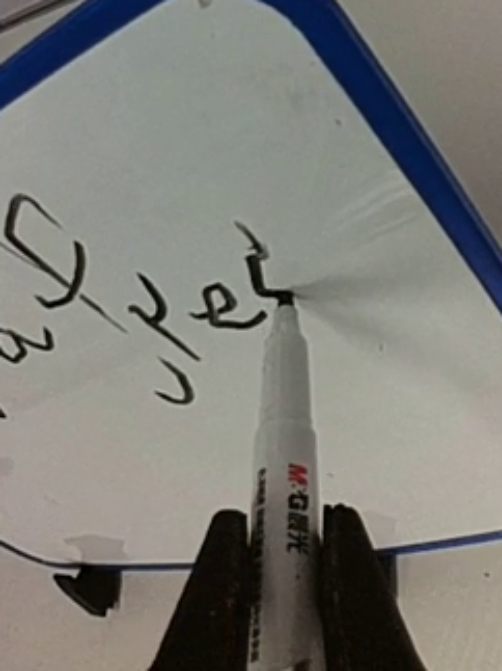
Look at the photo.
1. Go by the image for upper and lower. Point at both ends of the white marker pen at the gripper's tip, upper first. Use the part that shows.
(288, 300) and (281, 670)
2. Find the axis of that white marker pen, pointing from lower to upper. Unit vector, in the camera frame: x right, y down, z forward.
[0.06, -0.56, 0.83]
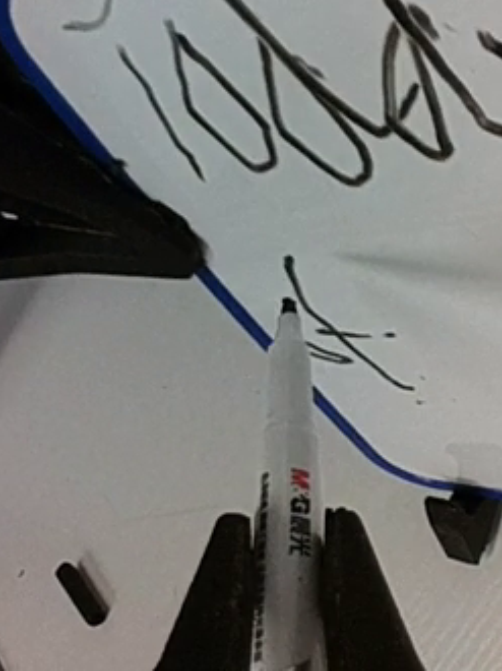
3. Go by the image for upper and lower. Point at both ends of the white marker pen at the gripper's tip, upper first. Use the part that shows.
(292, 299) and (287, 670)
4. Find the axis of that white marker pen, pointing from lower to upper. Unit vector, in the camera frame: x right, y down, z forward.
[0.05, -0.65, 0.75]
